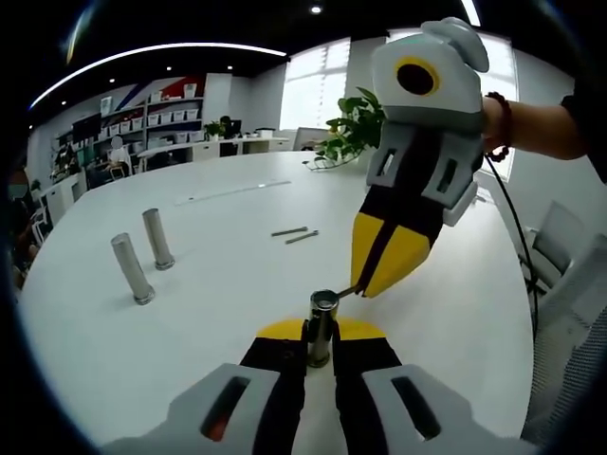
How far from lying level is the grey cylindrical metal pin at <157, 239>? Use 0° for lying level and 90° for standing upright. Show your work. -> Ends: upper <149, 209>; lower <167, 269>
Axis, lower to upper (right, down, forward): x=0.05, y=-0.90, z=-0.43
Up: x=0.06, y=-0.89, z=-0.46
Result: 88 deg
